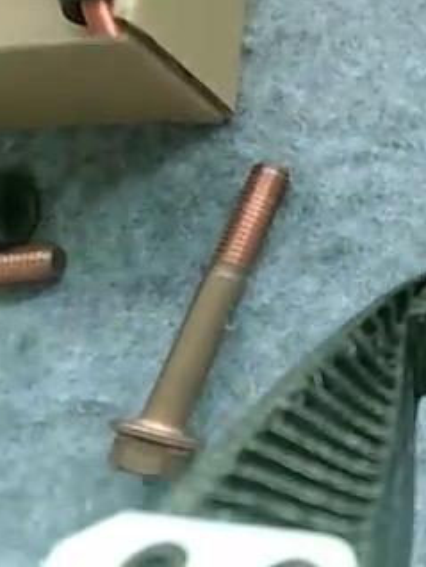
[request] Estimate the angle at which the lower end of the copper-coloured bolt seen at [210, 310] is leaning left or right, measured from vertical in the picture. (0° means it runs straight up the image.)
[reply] 23° left
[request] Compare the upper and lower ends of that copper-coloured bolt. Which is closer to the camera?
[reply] Lower
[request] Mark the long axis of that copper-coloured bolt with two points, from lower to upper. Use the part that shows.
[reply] [140, 476] and [274, 164]
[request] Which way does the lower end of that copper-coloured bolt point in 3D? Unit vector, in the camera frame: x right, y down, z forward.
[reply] (-0.35, 0.92, -0.17)
